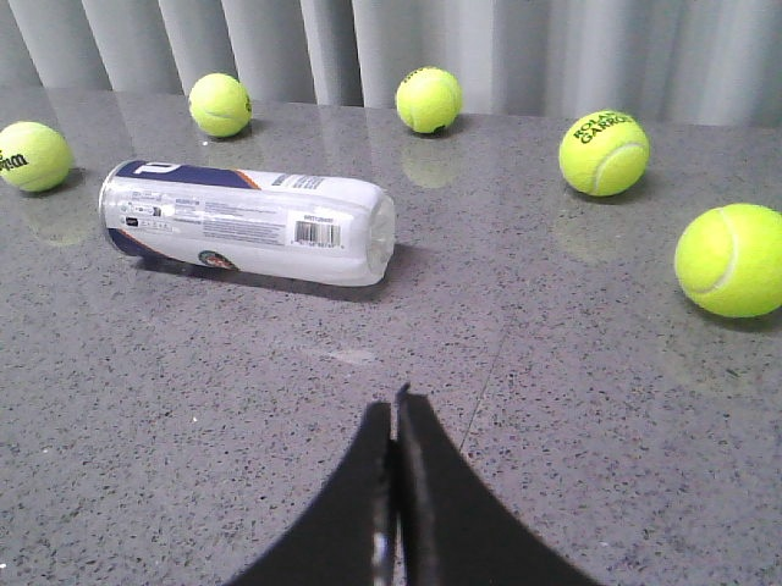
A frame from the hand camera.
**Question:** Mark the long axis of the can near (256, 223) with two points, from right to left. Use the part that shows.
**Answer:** (394, 240) and (99, 203)

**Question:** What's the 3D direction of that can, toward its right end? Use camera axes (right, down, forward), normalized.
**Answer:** [0.98, 0.13, -0.13]

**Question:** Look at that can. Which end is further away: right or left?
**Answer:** the left end

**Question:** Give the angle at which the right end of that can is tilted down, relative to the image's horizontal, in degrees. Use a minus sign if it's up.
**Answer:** 7

